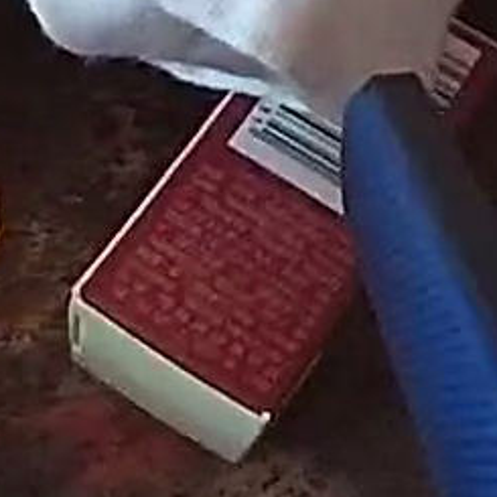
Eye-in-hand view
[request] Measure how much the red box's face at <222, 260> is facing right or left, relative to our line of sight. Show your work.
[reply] Normal (right, down, forward): (0.14, -0.29, -0.95)
Result: right by 7 degrees
